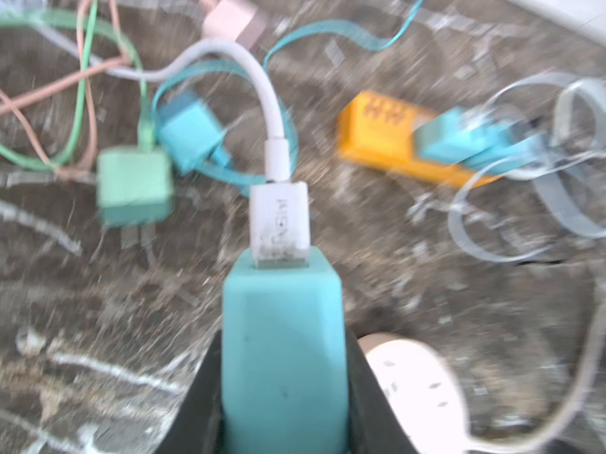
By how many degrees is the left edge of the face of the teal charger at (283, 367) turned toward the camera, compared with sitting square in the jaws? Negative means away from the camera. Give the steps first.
Normal (right, down, forward): (0.10, 0.03, -0.99)
Line between the fingertips: (1.00, -0.01, 0.08)
Result: 2
